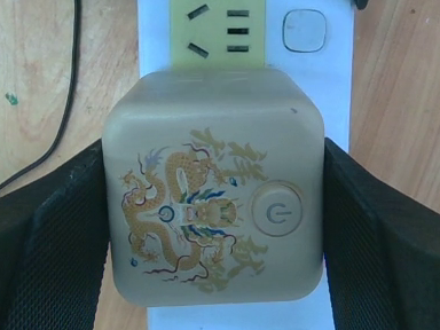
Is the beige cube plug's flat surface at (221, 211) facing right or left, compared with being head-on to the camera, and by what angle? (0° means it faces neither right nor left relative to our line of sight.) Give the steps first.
Normal (right, down, forward): [0.02, 0.28, -0.96]
Result: 2° right
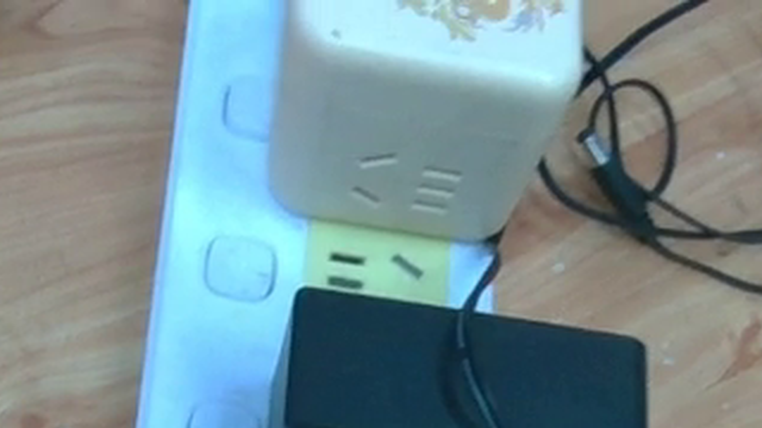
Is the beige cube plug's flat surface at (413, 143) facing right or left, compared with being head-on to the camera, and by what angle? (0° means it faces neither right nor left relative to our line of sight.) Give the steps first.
Normal (right, down, forward): [-0.03, 0.82, -0.57]
Result: 2° left
